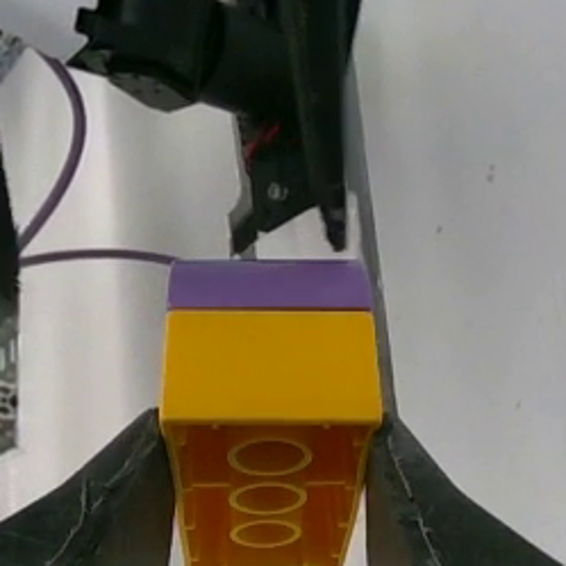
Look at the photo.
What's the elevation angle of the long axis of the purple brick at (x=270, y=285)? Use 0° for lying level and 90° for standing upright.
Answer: 55°.
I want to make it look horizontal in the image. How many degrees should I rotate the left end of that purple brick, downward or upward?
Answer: 0°.
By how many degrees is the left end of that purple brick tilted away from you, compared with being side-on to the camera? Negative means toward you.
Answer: -1
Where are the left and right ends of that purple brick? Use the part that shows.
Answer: (x=169, y=285) and (x=371, y=285)
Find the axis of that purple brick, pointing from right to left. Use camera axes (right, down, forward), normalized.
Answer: x=-1.00, y=0.00, z=-0.03
